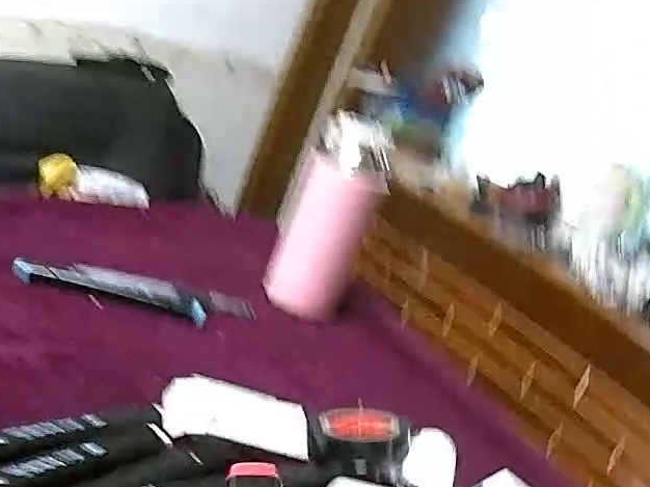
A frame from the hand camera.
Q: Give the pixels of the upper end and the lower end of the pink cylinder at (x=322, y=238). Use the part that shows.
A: (x=348, y=162) and (x=295, y=314)
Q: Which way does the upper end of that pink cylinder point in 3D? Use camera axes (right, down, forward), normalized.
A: (0.32, -0.93, -0.20)
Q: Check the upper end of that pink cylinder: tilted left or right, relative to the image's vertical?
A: Right.
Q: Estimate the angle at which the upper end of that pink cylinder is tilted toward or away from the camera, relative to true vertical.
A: 1 degree away.
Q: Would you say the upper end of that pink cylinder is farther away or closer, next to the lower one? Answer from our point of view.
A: Closer.
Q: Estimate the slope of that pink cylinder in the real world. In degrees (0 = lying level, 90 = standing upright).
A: 87 degrees.
